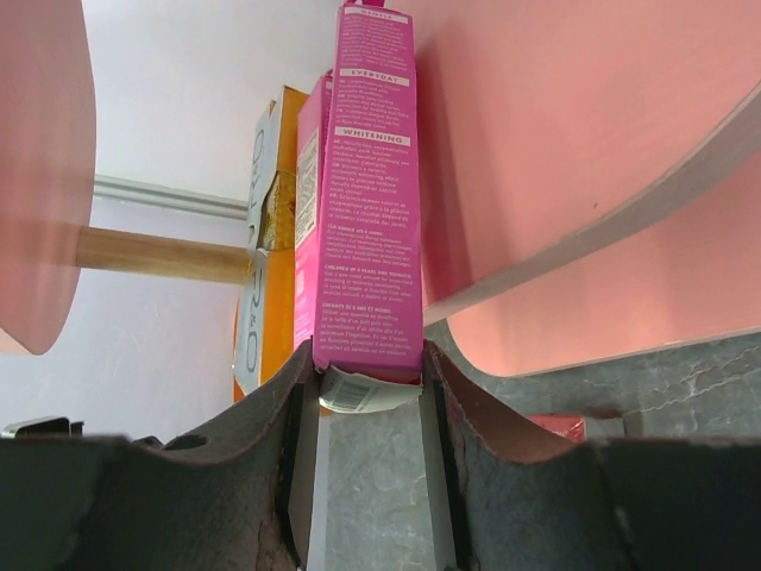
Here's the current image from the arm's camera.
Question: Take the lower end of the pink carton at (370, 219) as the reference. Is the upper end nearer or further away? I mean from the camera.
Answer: Further away

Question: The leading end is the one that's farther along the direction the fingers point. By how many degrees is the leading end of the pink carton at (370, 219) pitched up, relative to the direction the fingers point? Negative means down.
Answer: 16

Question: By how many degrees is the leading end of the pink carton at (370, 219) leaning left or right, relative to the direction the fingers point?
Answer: Right by 1 degree

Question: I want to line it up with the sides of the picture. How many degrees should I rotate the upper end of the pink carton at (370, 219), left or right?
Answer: Turn it left by 1 degree

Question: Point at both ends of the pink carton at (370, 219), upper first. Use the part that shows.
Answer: (375, 4) and (367, 411)

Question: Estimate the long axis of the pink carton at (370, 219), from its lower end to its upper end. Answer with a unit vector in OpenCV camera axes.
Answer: (0.01, -0.91, 0.42)

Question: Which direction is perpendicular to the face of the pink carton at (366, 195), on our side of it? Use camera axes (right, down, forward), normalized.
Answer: (0.18, -0.41, -0.89)

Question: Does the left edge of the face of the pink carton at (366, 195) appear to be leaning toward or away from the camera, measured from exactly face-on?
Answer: Toward the camera

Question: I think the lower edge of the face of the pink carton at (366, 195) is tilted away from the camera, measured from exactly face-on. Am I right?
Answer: Nope

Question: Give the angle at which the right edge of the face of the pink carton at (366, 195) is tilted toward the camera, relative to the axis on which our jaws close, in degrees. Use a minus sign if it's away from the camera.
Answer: -10

